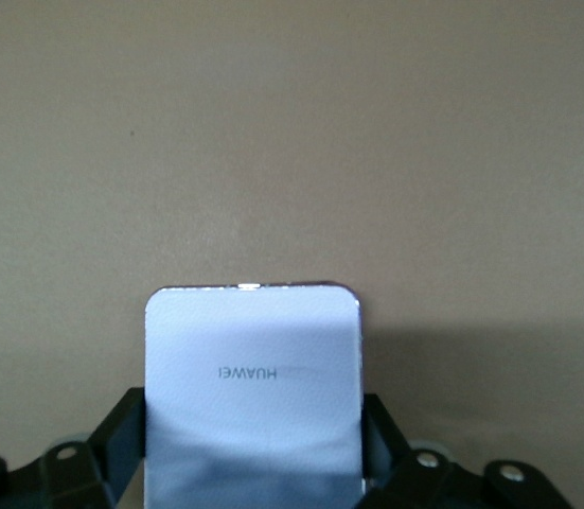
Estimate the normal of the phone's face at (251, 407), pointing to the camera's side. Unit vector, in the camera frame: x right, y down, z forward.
(-0.04, -0.12, -0.99)
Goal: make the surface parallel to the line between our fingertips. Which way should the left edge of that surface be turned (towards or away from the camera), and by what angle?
turn it 4 degrees towards the camera
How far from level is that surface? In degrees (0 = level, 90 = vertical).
1 degree
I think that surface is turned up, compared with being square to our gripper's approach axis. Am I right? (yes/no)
yes
